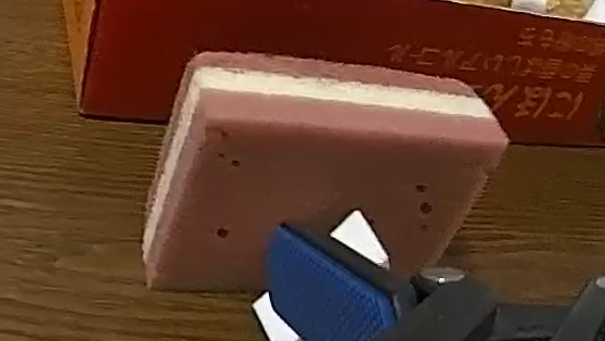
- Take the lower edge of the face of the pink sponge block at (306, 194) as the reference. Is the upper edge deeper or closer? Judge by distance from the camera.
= closer
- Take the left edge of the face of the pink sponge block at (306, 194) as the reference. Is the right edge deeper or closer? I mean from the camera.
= deeper
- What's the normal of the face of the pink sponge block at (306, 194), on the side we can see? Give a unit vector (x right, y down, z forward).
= [0.27, 0.65, -0.72]
